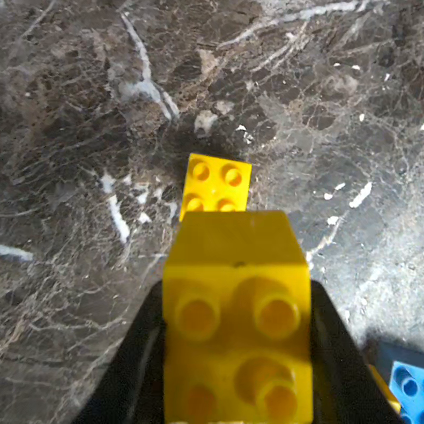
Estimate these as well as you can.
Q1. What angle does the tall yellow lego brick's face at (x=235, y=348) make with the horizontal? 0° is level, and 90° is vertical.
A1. 2°

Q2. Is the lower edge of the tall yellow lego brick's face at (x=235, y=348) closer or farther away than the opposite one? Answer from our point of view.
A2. Farther away

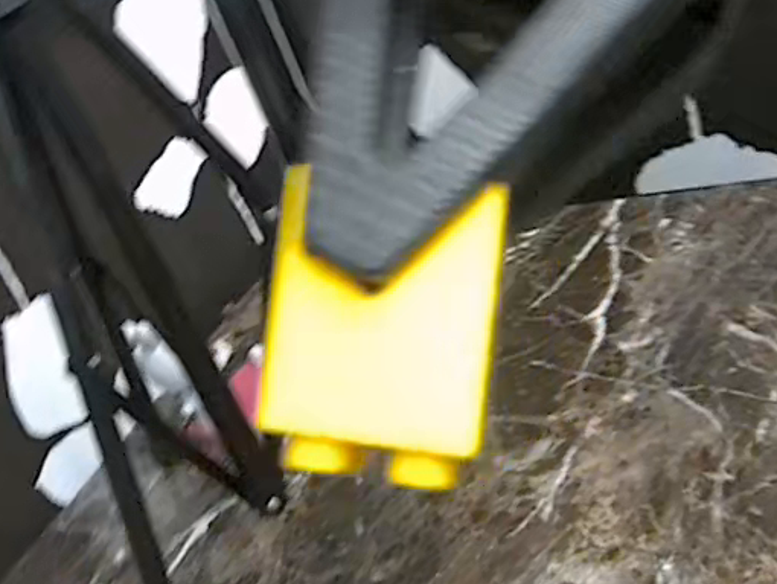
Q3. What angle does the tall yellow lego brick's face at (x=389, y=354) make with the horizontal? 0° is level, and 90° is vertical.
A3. 57°

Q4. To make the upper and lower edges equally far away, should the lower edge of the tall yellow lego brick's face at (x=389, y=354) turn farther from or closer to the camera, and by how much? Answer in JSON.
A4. {"turn": "farther", "degrees": 1}

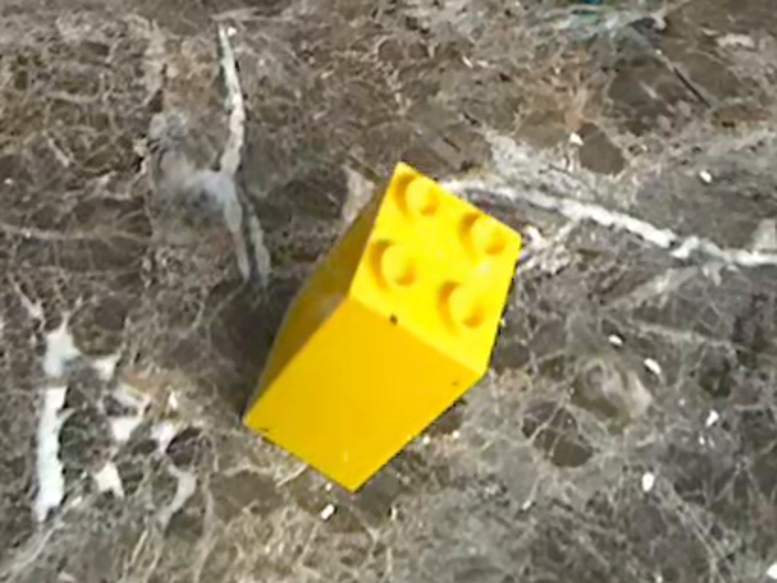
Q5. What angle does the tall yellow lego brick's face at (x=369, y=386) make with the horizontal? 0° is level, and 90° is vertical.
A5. 90°

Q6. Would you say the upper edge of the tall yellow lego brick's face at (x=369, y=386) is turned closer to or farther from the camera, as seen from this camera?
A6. Closer

